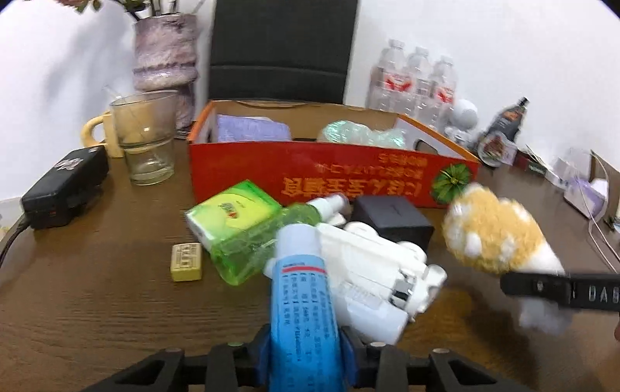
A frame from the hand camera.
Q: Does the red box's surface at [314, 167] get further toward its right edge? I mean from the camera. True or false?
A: true
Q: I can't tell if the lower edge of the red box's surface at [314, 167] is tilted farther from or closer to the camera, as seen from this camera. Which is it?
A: farther from the camera
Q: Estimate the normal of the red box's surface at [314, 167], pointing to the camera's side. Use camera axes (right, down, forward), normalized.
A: x=0.20, y=0.53, z=-0.83
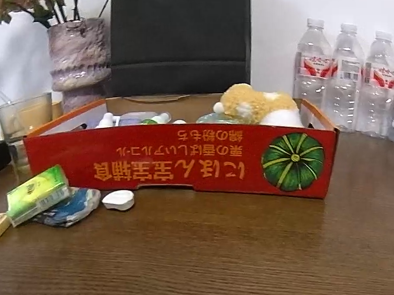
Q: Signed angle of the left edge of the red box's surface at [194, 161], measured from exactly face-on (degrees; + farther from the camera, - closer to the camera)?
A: 10
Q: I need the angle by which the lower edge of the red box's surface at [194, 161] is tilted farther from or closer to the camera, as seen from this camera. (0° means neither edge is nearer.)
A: farther from the camera by 23°
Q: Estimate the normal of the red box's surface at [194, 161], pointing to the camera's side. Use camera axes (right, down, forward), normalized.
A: x=-0.15, y=0.34, z=-0.93
